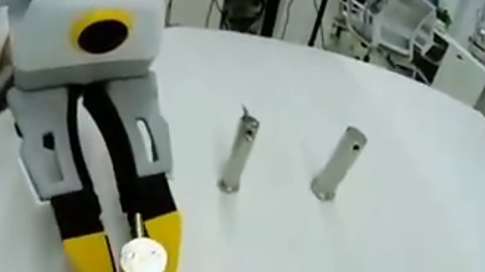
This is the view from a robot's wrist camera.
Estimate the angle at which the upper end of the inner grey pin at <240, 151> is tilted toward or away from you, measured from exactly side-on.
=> 40 deg toward
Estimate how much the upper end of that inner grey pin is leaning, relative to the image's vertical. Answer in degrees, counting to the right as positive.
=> 19
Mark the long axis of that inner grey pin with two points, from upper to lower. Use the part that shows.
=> <254, 109> and <224, 192>
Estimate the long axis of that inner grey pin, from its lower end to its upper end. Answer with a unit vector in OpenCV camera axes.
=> (0.27, -0.76, -0.59)
